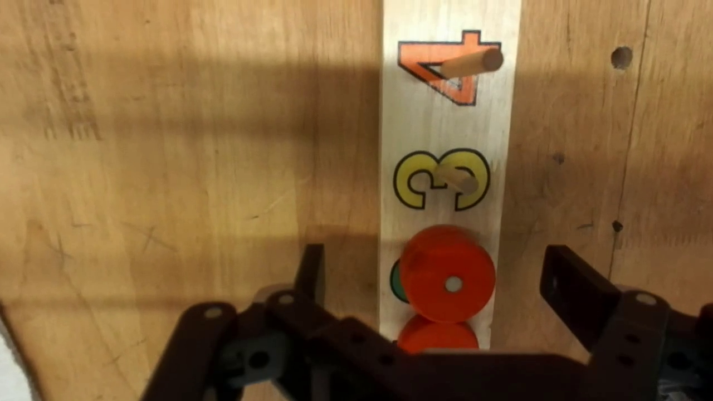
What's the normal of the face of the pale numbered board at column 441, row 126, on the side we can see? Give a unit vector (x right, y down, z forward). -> [0.06, 0.23, -0.97]
